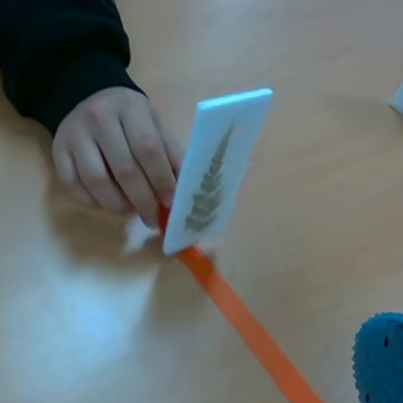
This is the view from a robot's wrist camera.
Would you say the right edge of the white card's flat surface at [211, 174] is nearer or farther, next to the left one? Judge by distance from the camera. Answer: farther
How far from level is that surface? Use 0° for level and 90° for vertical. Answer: 83°
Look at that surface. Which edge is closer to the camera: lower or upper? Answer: upper
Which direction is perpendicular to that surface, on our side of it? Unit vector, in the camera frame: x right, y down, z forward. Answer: [0.57, 0.61, -0.55]
